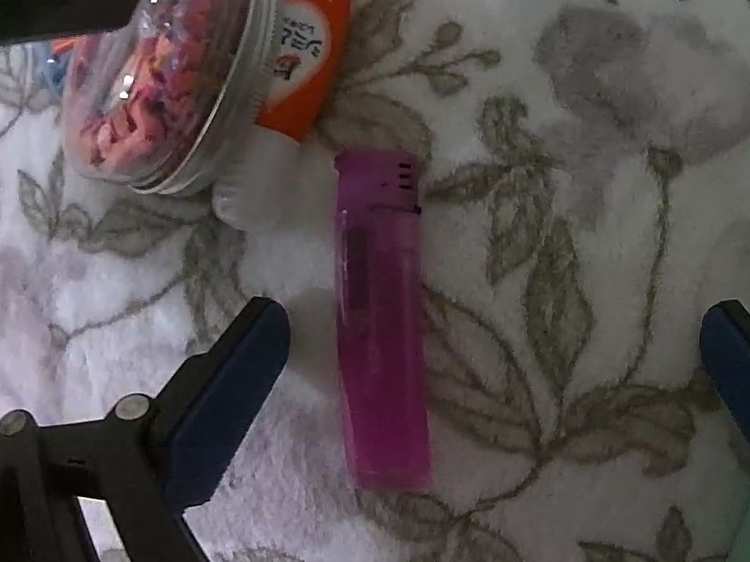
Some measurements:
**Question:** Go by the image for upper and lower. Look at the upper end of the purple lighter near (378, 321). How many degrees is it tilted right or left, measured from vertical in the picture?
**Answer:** Left by 1 degree

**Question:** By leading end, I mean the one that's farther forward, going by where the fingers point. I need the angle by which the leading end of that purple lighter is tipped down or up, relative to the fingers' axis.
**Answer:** Up by 59 degrees

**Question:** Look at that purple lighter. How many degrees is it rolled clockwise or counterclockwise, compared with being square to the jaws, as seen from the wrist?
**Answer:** Counterclockwise by 2 degrees

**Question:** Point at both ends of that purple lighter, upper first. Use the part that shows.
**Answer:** (379, 150) and (387, 490)

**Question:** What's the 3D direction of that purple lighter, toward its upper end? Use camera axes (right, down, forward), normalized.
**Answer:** (0.00, -1.00, 0.04)

